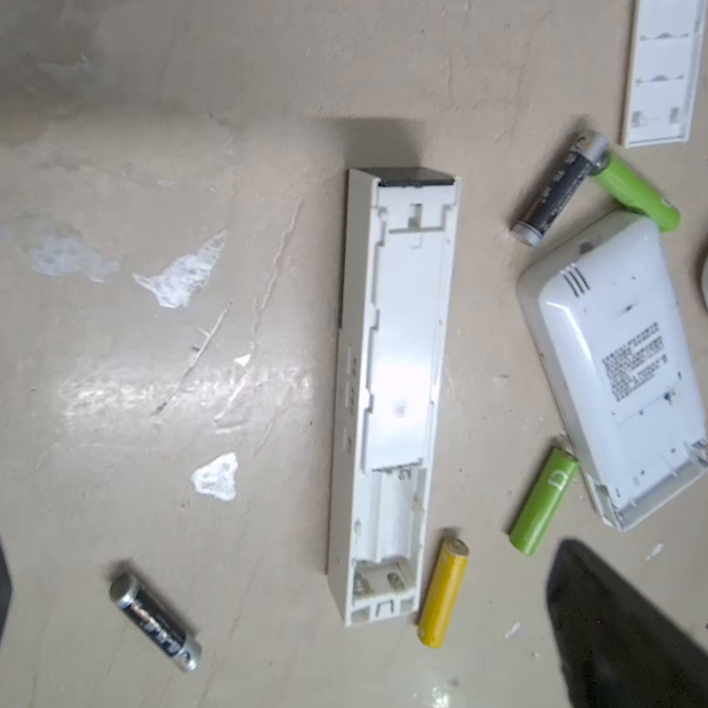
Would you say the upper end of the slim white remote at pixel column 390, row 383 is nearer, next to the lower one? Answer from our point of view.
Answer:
Yep.
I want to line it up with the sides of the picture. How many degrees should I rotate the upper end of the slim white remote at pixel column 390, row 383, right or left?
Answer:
Turn it 5 degrees left.
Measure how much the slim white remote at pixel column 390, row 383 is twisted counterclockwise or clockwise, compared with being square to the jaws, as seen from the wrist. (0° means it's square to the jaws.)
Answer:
1 degree clockwise.
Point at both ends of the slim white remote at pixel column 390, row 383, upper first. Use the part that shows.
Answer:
column 410, row 167 and column 367, row 631
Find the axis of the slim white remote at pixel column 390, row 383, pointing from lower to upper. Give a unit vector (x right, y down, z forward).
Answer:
x=0.08, y=-0.89, z=-0.44
